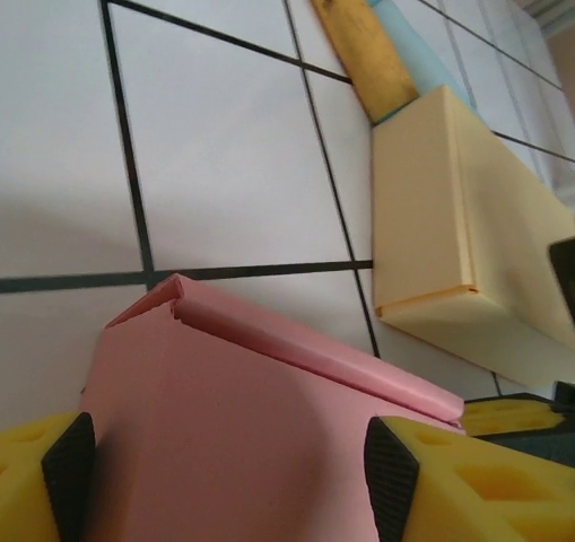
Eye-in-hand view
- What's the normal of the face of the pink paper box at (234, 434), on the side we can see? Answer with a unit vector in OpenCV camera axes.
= (0.69, -0.27, -0.68)
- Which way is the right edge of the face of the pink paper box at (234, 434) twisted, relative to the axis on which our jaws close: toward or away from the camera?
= Away
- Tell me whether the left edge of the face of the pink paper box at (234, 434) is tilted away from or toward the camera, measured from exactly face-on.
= Toward
